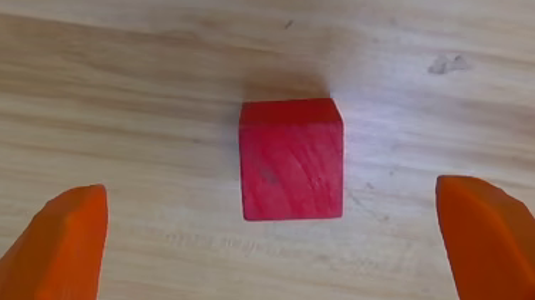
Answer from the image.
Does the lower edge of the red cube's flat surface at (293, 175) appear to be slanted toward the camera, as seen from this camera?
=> no
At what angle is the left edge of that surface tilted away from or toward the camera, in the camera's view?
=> 3° toward
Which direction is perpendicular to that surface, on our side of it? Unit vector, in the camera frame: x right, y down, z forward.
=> (0.00, 0.29, -0.96)
